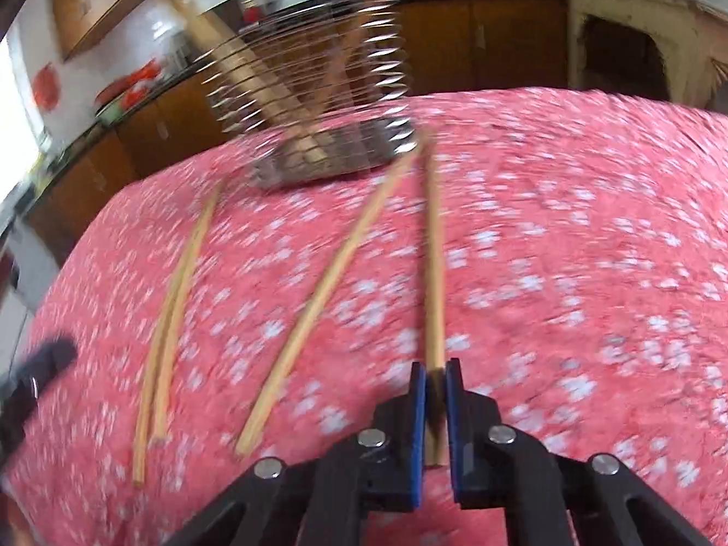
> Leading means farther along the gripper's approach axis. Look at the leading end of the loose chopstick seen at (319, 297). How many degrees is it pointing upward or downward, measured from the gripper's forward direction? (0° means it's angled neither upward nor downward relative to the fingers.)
upward by 37°
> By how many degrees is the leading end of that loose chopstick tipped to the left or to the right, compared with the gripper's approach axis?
to the right by 19°
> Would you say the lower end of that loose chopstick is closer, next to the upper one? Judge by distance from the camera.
yes
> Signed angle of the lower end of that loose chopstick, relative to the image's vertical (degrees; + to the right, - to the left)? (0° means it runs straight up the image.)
-29
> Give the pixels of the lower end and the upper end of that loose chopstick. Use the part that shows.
(241, 458) and (417, 144)
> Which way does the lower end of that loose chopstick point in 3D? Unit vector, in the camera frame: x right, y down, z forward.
[-0.39, 0.73, -0.56]
